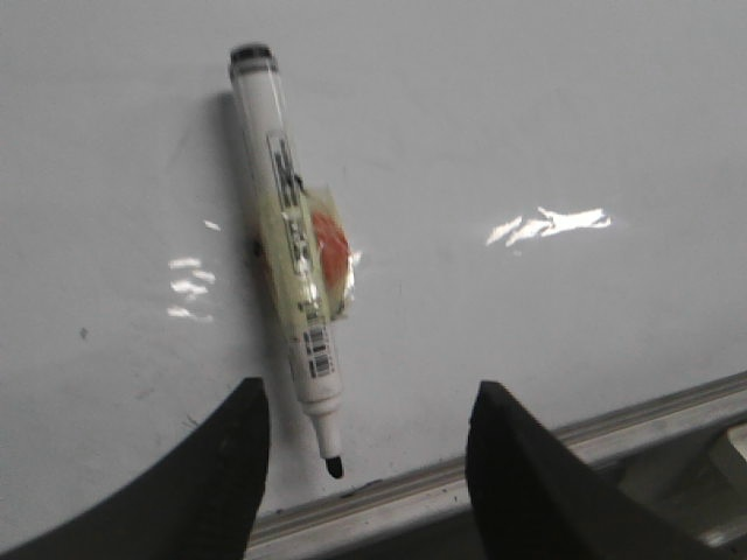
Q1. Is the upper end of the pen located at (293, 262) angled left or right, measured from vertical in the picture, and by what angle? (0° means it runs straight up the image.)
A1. left by 12 degrees

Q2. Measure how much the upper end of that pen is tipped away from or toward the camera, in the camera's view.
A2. 0 degrees

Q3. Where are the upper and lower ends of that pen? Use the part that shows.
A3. (247, 44) and (336, 478)

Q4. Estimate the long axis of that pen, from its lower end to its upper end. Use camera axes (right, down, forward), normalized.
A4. x=-0.20, y=-0.98, z=-0.05

